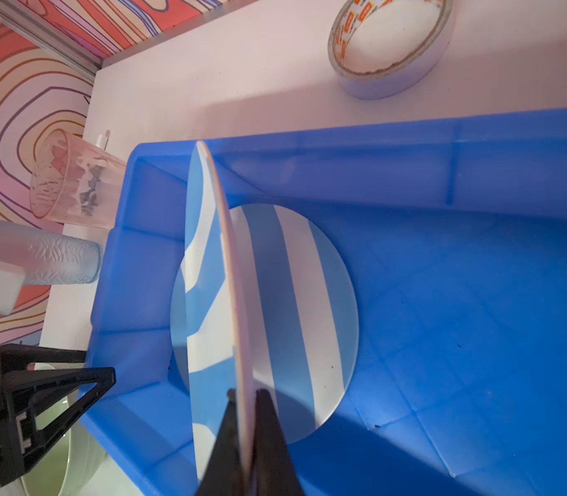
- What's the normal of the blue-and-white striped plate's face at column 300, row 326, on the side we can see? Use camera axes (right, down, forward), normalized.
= x=-0.45, y=-0.14, z=-0.88
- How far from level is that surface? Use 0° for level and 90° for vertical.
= 1 degree.
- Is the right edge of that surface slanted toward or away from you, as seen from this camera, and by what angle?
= 24 degrees toward.
